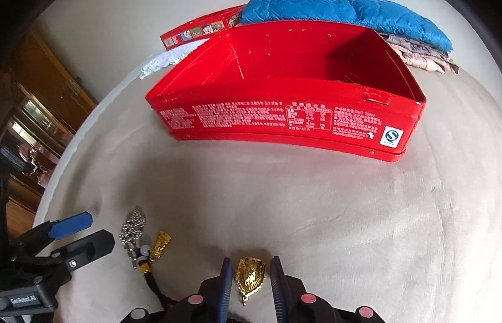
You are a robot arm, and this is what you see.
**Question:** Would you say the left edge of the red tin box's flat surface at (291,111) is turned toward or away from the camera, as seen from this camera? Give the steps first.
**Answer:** Normal (right, down, forward): (-0.29, 0.78, -0.55)
Result: Away from the camera

